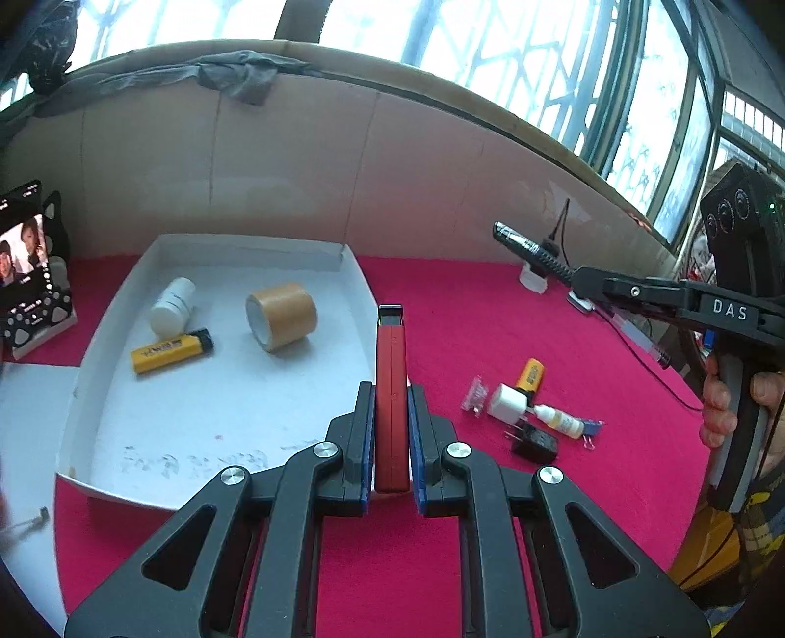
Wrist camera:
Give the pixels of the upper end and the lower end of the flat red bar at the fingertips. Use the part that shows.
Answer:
column 389, row 304 and column 391, row 493
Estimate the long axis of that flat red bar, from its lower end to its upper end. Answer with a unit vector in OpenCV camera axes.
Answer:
(-0.01, -0.79, 0.61)
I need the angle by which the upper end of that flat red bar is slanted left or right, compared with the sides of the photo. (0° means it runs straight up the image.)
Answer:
1 deg left
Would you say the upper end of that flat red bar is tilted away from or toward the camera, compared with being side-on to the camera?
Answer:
away from the camera
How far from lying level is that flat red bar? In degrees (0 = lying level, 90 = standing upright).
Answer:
15 deg
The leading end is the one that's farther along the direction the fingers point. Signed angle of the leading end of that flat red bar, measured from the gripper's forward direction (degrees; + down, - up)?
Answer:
-38
